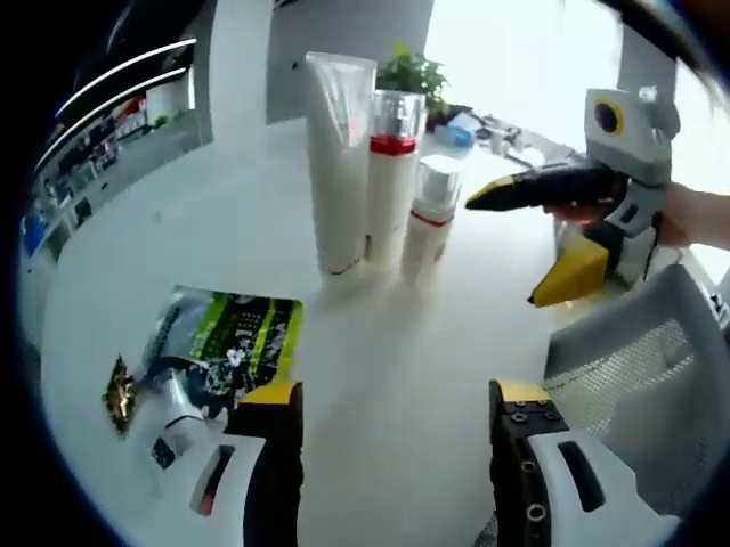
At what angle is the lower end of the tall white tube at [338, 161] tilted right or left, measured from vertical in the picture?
Left by 1°

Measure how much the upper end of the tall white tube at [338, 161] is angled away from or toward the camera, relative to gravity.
Away by 3°

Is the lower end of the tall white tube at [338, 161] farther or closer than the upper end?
Farther

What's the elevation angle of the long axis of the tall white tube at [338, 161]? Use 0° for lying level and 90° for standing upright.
87°

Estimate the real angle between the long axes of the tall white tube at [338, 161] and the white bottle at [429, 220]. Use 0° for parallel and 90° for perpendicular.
3°

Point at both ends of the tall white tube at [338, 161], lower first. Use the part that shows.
[341, 274] and [344, 51]

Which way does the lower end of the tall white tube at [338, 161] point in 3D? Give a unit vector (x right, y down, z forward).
x=-0.02, y=0.74, z=0.67

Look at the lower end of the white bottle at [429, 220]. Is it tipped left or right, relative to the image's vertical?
Left

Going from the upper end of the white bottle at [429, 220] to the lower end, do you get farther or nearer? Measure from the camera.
Farther

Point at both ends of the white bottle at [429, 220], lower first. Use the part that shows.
[413, 284] and [445, 156]

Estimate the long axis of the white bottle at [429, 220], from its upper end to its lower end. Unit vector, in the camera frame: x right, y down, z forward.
x=-0.07, y=0.77, z=0.64

